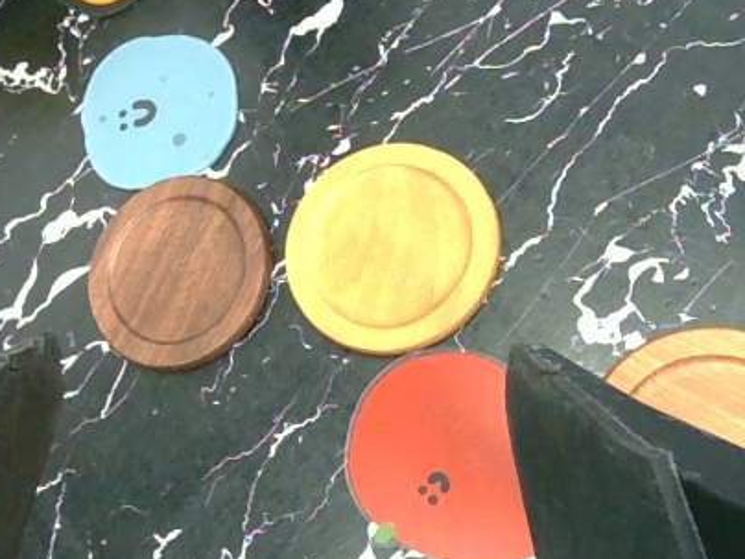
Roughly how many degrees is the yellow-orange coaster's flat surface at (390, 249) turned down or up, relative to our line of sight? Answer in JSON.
{"direction": "up", "degrees": 17}
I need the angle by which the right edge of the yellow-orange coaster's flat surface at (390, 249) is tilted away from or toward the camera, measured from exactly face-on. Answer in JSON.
{"direction": "toward", "degrees": 14}
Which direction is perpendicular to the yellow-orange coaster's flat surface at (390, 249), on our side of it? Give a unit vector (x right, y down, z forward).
(-0.26, -0.26, -0.93)
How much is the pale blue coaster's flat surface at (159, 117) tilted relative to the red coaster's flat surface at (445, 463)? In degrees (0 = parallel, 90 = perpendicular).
1 degree
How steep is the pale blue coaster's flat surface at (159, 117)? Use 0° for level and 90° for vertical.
1 degree
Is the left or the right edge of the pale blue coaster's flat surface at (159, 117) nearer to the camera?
right
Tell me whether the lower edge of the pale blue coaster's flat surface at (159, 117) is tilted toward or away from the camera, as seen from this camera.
toward
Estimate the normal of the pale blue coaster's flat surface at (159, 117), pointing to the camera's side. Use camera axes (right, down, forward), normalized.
(-0.25, -0.26, -0.93)
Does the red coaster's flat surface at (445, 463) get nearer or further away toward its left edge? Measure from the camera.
further away
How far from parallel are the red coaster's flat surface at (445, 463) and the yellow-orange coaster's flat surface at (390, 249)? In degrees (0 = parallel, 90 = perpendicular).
1 degree
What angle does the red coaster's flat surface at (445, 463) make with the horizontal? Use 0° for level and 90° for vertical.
1 degree
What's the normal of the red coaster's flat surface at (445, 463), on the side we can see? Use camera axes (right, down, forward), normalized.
(-0.26, -0.24, -0.93)
